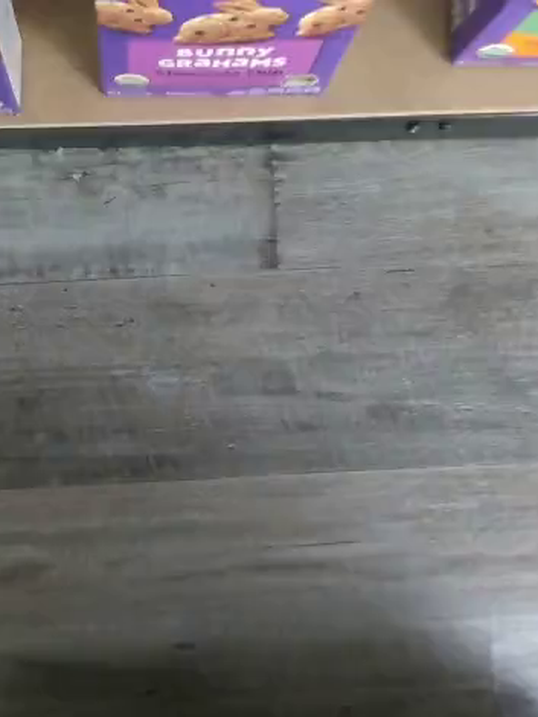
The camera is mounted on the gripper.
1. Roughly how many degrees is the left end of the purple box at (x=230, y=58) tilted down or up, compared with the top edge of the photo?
down by 1°
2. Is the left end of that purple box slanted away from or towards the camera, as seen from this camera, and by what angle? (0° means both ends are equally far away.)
towards the camera by 5°
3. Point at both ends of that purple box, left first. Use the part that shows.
(x=97, y=60) and (x=367, y=55)
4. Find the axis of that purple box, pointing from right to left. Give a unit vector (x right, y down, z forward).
[-0.99, 0.01, -0.13]
